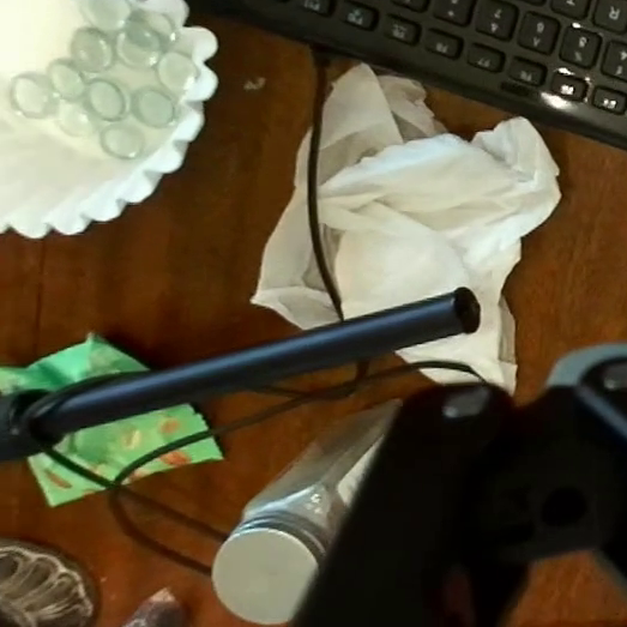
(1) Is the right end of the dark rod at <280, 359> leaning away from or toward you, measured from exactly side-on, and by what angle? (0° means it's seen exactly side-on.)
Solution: 40° toward me.
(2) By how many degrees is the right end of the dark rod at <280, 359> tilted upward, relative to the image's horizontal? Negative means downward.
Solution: 14
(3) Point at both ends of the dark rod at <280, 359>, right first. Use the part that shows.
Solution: <479, 307> and <29, 423>
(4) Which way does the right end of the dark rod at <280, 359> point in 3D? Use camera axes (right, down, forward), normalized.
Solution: [0.78, -0.21, -0.59]
